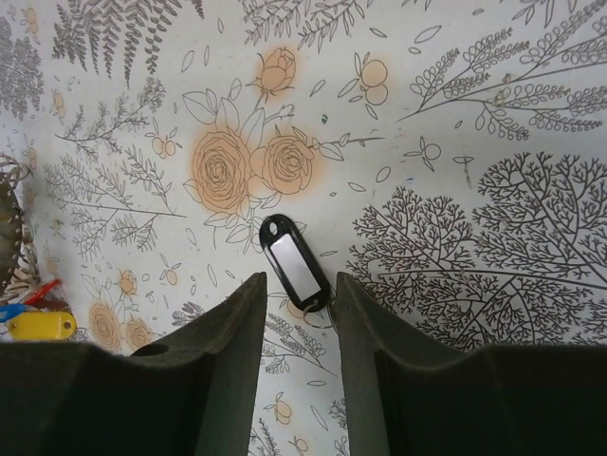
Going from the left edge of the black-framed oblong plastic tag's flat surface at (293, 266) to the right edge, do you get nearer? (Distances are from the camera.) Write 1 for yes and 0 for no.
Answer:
1
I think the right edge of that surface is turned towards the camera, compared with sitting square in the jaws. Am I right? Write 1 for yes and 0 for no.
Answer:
1
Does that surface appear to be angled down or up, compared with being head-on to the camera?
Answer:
down
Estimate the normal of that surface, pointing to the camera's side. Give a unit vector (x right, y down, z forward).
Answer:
[-0.55, 0.18, -0.82]
